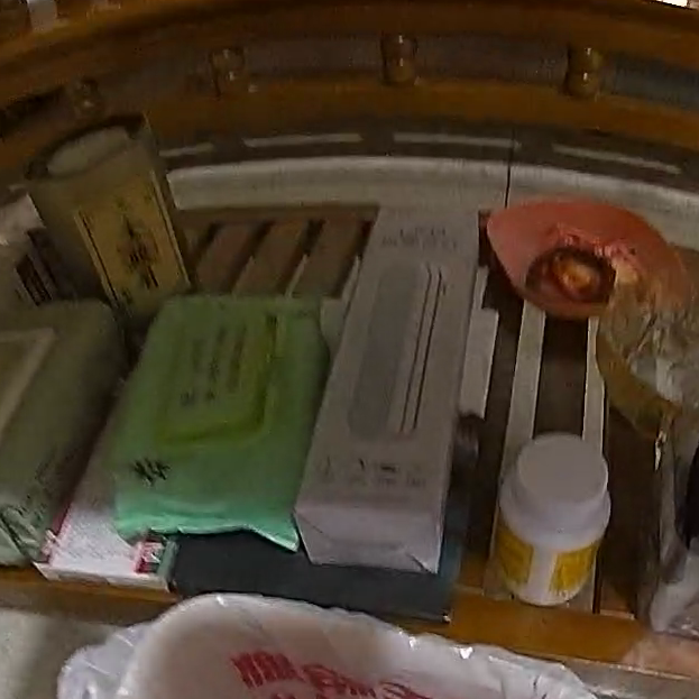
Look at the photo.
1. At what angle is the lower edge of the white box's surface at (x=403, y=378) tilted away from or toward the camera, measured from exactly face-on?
43° toward the camera
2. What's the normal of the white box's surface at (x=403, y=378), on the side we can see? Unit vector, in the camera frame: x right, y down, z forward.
[-0.09, -0.71, -0.70]
